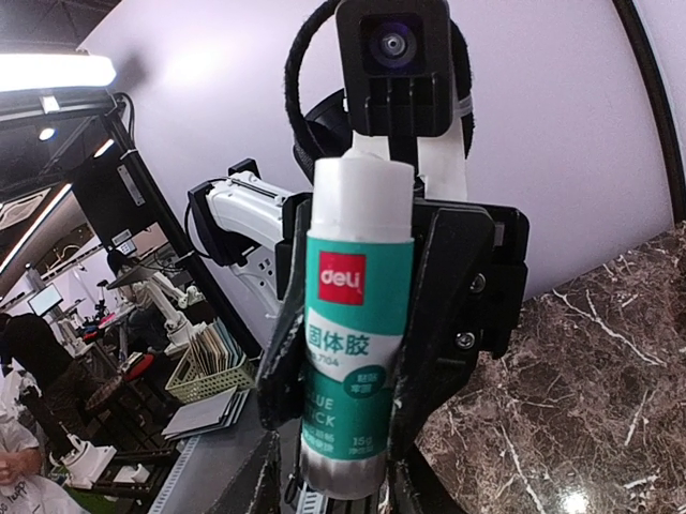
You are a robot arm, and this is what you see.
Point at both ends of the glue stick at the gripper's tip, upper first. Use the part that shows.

(366, 154) and (339, 499)

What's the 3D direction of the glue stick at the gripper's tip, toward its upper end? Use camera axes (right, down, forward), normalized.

[0.06, -0.99, -0.10]

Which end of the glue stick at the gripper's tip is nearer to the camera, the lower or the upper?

the upper end

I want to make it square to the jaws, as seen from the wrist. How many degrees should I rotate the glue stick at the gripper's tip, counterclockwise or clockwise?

turn it counterclockwise by 4 degrees

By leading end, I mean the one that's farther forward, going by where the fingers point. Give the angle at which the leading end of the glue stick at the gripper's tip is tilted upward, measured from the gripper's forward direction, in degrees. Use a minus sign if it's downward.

71

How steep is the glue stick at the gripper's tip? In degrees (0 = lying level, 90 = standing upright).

56 degrees

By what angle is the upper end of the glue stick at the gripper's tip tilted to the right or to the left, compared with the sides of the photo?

to the right by 5 degrees

